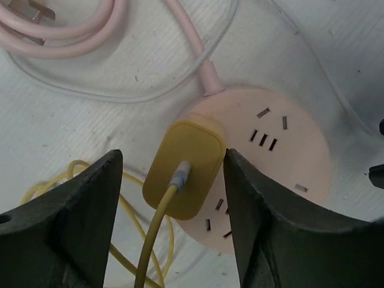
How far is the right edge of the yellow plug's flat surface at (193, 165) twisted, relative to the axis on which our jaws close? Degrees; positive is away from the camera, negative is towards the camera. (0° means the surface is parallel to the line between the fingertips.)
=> -10
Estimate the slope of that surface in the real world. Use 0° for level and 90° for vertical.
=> 10 degrees
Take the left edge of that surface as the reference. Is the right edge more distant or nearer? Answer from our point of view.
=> nearer
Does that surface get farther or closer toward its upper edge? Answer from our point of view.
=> closer
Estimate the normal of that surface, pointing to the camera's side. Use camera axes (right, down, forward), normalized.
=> x=-0.16, y=0.16, z=-0.97
